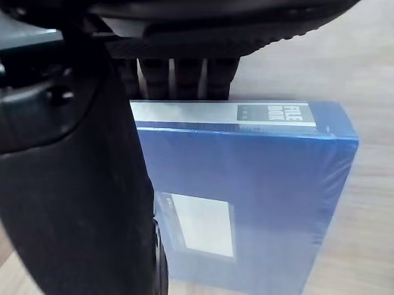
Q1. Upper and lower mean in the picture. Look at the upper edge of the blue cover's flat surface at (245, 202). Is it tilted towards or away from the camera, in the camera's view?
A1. Towards

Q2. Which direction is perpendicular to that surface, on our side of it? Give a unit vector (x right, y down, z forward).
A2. (-0.08, 0.70, -0.71)

